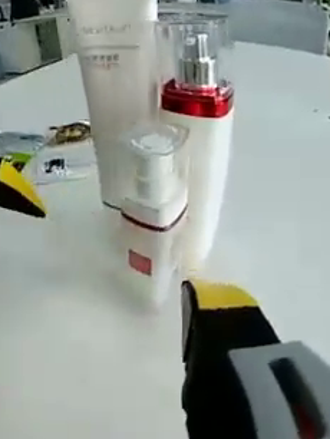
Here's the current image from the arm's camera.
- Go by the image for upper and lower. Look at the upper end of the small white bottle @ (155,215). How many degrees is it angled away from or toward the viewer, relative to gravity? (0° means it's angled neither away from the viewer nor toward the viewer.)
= 7 degrees away
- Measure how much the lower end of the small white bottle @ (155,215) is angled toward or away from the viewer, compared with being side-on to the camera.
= 39 degrees away
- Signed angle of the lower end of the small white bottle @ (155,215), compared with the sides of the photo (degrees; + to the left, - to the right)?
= -1
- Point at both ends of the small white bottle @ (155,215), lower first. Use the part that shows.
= (154,306) and (151,124)
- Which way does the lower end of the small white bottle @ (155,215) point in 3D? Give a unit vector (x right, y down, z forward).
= x=0.00, y=0.81, z=0.58
